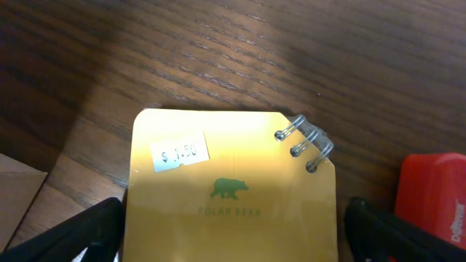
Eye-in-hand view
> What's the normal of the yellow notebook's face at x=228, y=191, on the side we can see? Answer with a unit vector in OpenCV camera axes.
x=0.03, y=-0.17, z=-0.98
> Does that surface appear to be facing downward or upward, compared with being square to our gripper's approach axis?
up
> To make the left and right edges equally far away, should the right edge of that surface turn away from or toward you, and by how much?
turn it 1 degree toward me
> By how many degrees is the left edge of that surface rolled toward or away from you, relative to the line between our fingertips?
2 degrees toward
